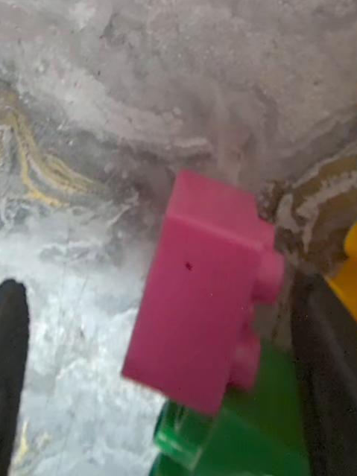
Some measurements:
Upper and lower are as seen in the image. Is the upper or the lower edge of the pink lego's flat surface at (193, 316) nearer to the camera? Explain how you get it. Normal (right, down, forward): x=-0.10, y=0.34, z=-0.94
Result: Upper.
